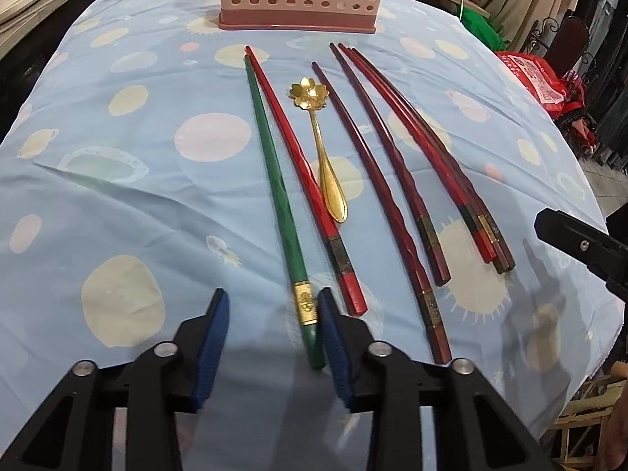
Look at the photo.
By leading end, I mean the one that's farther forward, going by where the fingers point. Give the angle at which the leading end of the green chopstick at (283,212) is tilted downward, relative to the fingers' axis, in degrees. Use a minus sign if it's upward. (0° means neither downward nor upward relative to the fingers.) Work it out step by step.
Ends: upper (245,54); lower (319,370)
Axis, lower to upper (right, down, forward): (-0.24, -0.89, 0.39)
Fingers: (-0.15, -0.31, 0.94)
Result: -46
